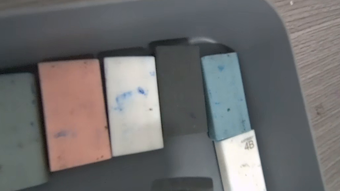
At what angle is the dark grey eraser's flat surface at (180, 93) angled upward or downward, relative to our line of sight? 8 degrees up.
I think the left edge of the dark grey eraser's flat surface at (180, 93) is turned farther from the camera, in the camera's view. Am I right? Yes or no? No.
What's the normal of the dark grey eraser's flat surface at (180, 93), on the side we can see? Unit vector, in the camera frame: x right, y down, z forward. (0.31, -0.12, -0.94)
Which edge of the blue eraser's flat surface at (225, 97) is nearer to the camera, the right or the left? Left.
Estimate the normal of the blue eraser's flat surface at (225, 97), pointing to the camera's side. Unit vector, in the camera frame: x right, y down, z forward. (0.34, -0.10, -0.94)
